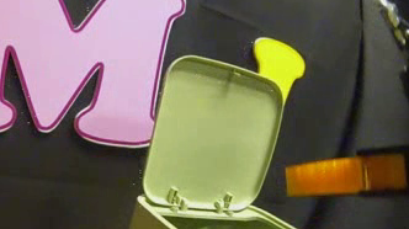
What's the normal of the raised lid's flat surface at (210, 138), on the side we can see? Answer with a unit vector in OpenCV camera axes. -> (0.58, 0.14, -0.80)
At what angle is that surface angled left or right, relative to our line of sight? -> Right by 37°
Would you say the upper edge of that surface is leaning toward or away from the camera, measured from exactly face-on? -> Toward the camera
